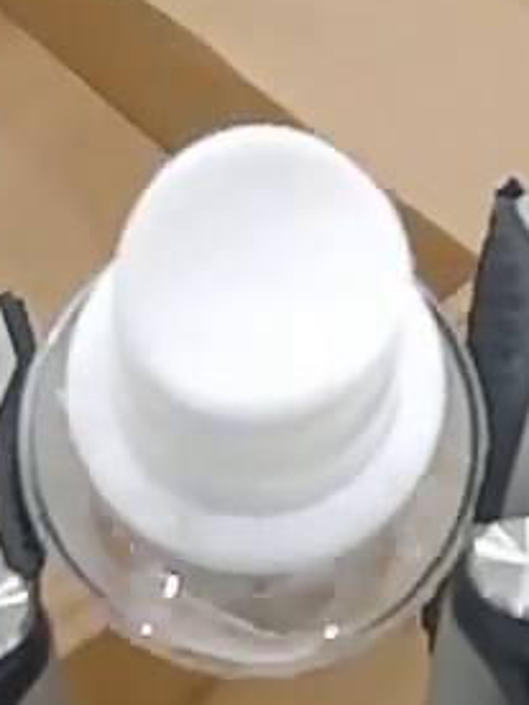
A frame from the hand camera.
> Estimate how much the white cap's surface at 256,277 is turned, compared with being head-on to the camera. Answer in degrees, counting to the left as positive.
1
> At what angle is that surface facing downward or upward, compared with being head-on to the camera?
Up by 22 degrees
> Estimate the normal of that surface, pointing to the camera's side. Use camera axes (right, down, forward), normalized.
(0.00, -0.33, -0.95)
